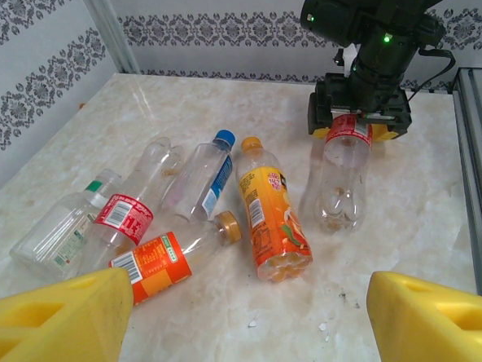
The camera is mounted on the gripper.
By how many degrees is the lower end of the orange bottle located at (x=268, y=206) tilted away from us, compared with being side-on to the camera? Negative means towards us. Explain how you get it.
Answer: Ends: lower (x=289, y=279); upper (x=247, y=137)
Axis, upper to lower (right, down, forward): (0.18, 0.73, -0.66)
Result: -38
